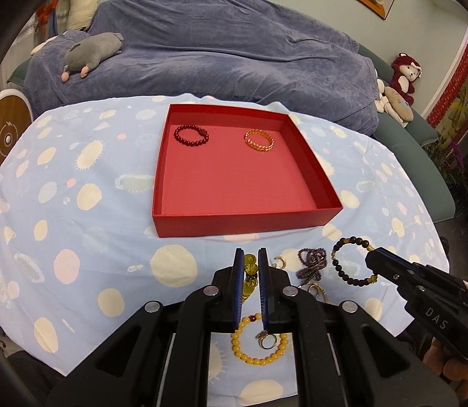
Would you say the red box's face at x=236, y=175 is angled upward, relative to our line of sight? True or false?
True
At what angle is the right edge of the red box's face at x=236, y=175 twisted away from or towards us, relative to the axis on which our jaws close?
14 degrees away
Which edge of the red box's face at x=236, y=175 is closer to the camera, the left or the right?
Left
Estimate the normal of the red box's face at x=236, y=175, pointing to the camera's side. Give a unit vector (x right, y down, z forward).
x=0.19, y=-0.56, z=-0.81
